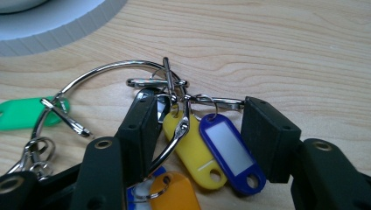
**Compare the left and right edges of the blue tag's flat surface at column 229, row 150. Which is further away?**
the right edge

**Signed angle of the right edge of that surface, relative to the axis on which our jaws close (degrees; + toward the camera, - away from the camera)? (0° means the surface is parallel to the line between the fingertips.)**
-7

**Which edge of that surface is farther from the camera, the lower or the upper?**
the upper edge

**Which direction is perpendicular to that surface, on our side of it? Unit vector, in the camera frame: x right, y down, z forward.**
(0.13, -0.53, -0.84)

